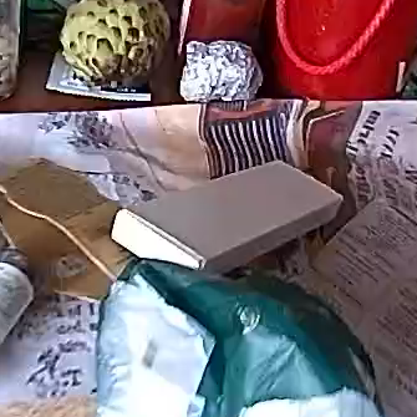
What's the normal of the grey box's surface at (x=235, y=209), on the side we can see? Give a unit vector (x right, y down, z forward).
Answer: [0.34, -0.84, -0.43]
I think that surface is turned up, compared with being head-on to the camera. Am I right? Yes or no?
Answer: Yes
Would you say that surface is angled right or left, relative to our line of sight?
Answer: Right
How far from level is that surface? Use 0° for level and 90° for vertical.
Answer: 16 deg
